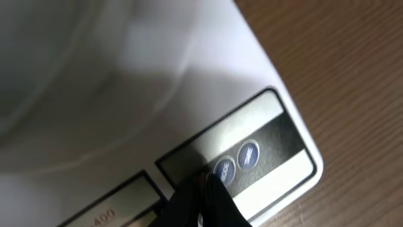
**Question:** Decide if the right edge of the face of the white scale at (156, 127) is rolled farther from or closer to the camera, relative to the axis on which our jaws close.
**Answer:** farther from the camera

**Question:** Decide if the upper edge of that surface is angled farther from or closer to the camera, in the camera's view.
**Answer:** closer to the camera

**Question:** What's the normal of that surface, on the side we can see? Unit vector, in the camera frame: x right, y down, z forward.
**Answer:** [0.14, 0.09, -0.99]

